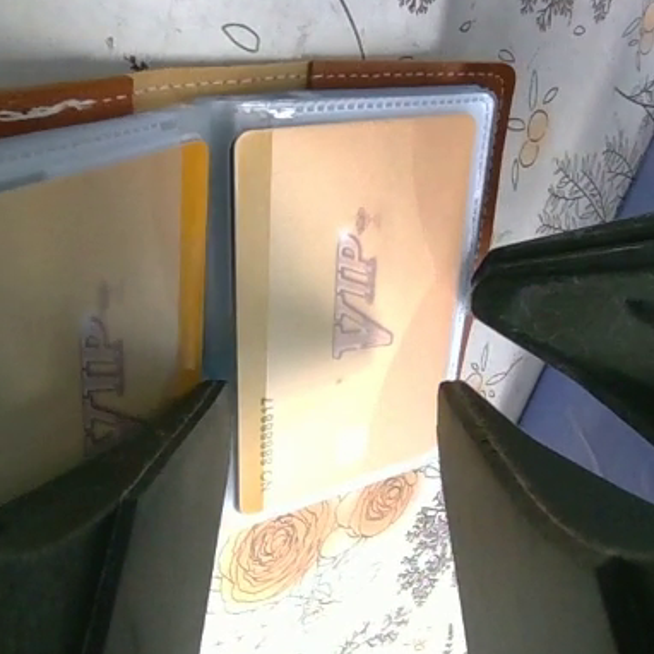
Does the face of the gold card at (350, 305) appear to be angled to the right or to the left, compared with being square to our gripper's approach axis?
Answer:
To the right.
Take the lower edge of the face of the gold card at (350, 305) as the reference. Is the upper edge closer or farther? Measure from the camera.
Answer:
Closer.
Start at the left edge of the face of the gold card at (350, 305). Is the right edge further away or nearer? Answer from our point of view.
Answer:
Further away.
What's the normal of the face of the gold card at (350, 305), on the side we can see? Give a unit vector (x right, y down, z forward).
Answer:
[0.56, 0.40, -0.72]
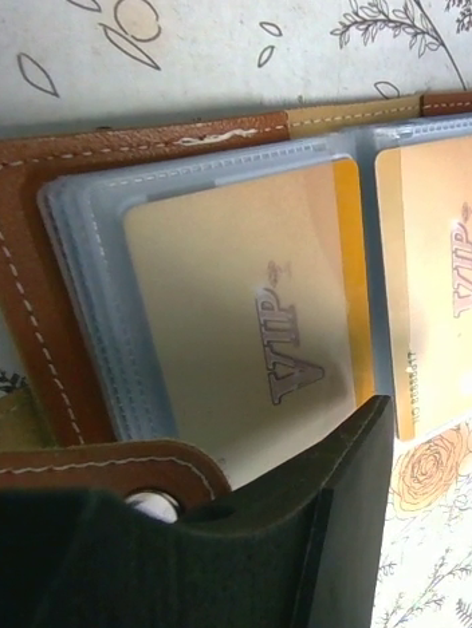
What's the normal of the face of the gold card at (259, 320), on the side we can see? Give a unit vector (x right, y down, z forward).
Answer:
[0.56, 0.26, -0.79]
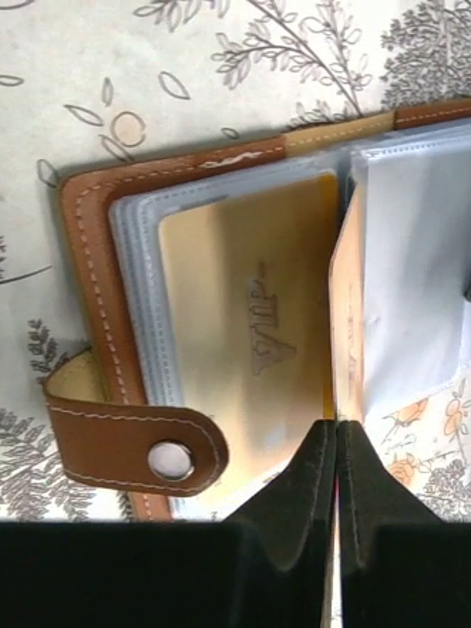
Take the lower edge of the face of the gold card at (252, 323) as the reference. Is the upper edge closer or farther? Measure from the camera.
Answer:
Closer.
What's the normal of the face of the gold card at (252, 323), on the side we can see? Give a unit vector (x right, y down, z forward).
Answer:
[0.57, 0.32, -0.76]
